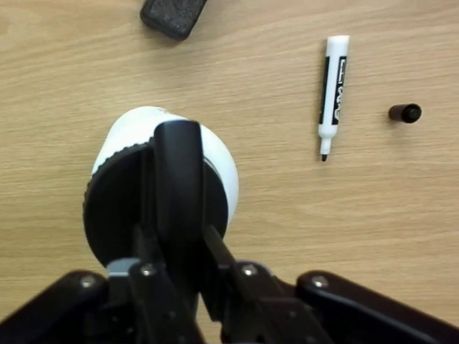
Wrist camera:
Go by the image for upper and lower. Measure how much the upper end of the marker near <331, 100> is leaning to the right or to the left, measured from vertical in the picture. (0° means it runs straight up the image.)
Right by 7 degrees.

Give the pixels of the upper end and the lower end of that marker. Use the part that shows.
<339, 35> and <324, 161>

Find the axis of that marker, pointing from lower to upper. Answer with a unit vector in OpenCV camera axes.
(0.04, -0.98, -0.20)

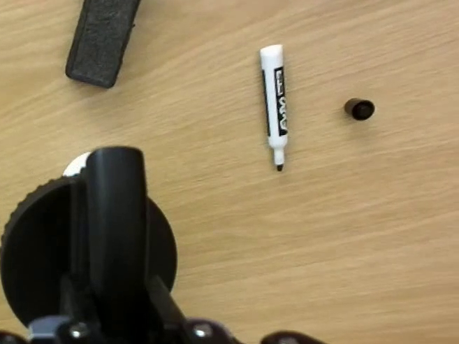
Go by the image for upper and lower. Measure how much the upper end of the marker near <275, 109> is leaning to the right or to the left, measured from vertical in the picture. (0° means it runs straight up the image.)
Left by 4 degrees.

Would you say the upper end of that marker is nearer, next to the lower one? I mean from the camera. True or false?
True.

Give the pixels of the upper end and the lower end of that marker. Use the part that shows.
<270, 45> and <280, 171>

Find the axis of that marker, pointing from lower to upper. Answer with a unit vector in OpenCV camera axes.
(-0.13, -0.94, -0.32)

